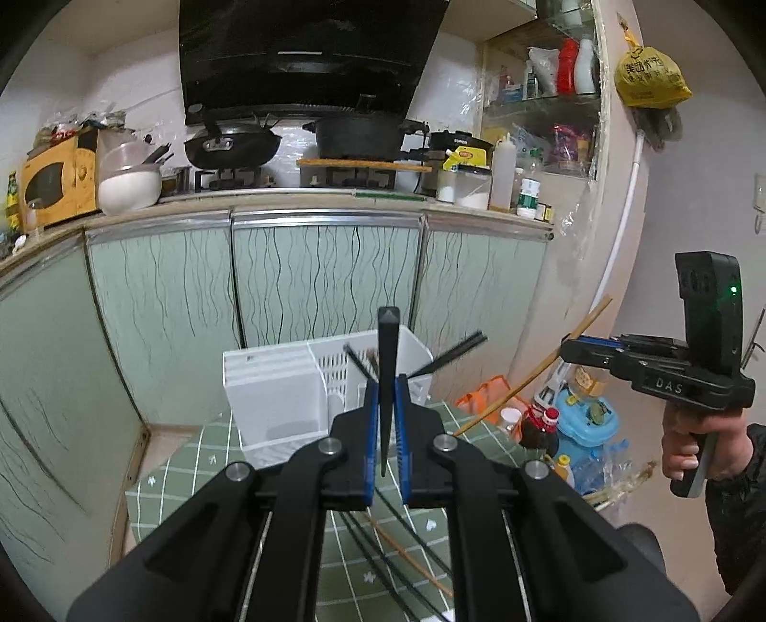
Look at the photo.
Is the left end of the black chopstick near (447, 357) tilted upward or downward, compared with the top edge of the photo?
Downward.

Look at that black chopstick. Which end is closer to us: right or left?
The right end.

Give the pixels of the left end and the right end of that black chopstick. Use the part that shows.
(410, 379) and (484, 333)

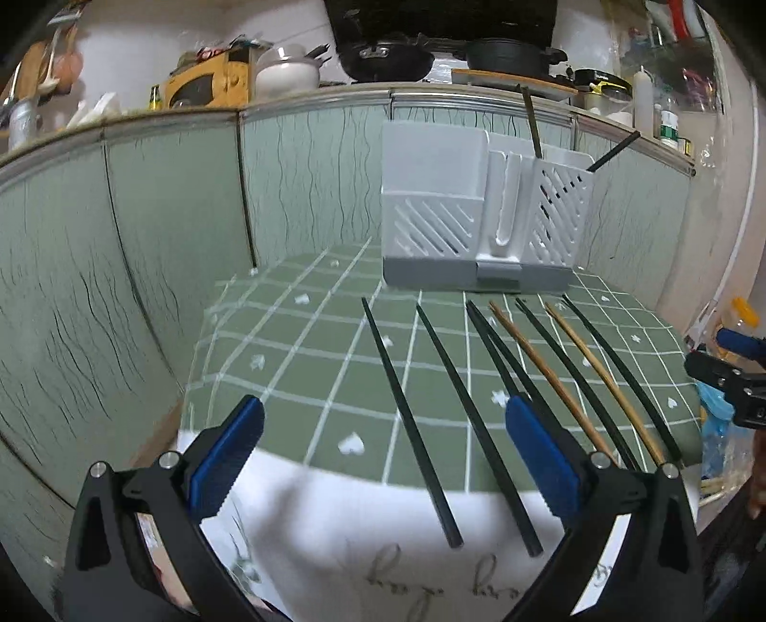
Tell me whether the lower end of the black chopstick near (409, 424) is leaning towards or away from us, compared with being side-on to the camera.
Towards us.

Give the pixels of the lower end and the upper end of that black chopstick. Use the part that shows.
(458, 548) and (362, 297)

